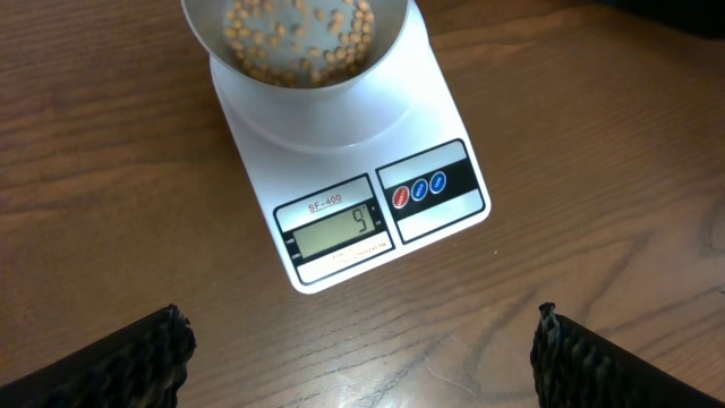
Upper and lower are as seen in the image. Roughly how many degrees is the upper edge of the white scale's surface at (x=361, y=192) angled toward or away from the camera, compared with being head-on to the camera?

away from the camera by 2°

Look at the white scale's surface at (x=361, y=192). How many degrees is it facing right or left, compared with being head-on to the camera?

right by 10°

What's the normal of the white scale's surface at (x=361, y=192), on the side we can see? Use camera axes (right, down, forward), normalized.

(0.17, -0.01, -0.99)

